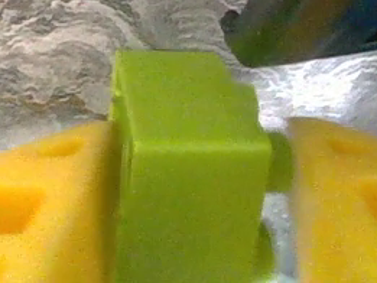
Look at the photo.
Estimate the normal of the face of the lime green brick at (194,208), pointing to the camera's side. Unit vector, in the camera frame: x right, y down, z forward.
(0.12, 0.62, -0.78)
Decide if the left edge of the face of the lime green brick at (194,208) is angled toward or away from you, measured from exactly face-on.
toward me
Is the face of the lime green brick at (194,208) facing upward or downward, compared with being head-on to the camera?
downward
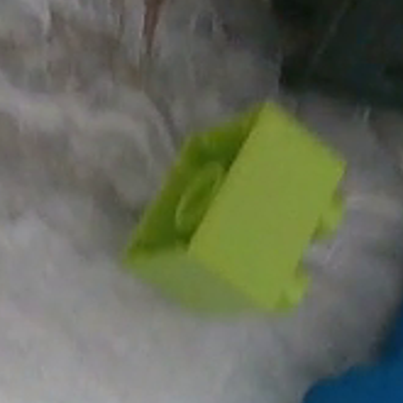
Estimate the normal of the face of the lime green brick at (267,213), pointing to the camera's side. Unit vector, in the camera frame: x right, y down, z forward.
(0.42, -0.09, -0.90)
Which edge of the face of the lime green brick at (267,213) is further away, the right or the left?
the right edge
